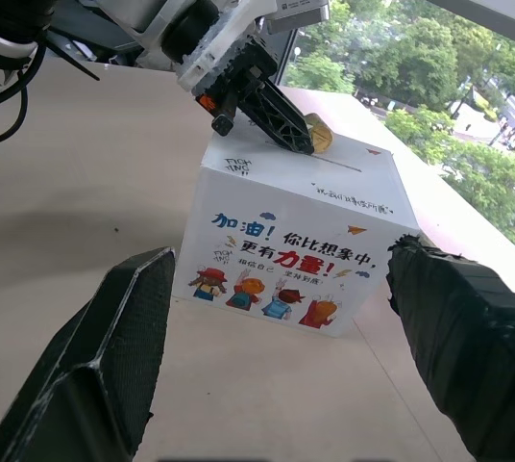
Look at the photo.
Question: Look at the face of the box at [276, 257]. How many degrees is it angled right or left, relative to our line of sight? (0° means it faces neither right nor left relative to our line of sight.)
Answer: Left by 1 degree.

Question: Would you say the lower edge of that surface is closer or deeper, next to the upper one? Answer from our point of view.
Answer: Deeper.

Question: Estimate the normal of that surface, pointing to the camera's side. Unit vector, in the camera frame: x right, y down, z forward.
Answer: (-0.05, 0.58, -0.81)

